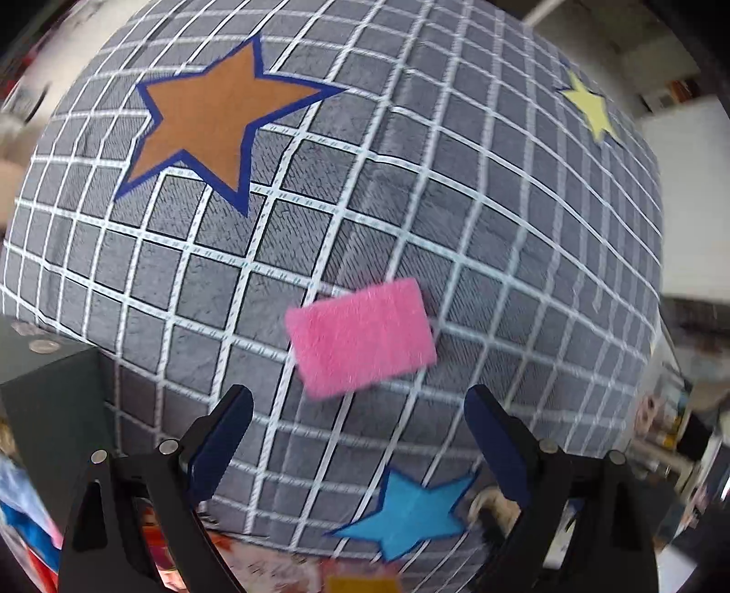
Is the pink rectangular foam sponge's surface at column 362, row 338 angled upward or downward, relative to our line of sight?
down
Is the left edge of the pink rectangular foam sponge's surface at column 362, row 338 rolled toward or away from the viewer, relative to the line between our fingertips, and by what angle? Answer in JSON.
{"direction": "toward", "degrees": 7}
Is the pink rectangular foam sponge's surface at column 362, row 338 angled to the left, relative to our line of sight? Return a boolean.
false
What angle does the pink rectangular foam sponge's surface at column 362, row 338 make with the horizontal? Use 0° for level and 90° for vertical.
1 deg
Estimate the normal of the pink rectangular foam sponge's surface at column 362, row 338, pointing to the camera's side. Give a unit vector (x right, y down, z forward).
x=0.15, y=0.07, z=-0.99
